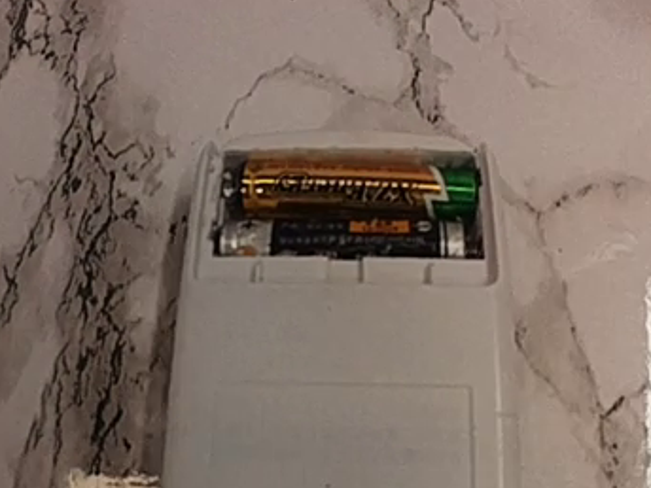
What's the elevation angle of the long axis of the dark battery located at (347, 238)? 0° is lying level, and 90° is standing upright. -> 1°
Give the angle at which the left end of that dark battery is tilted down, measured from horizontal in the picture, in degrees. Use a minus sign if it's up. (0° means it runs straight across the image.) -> -1
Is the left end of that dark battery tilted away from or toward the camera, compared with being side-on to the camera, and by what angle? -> 2° away
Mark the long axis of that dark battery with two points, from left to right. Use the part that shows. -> (216, 238) and (478, 242)
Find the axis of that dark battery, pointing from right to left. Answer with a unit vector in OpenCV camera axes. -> x=-1.00, y=-0.01, z=0.07
